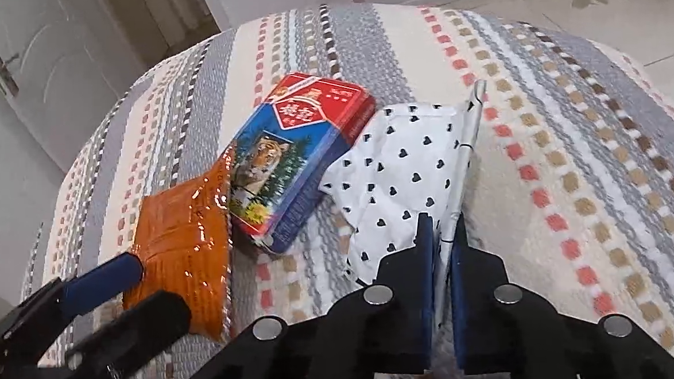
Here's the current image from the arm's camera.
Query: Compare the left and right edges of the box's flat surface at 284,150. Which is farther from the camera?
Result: left
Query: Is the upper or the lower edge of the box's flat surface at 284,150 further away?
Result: upper
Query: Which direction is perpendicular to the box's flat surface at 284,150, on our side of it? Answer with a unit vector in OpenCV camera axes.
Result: [-0.39, -0.49, -0.78]
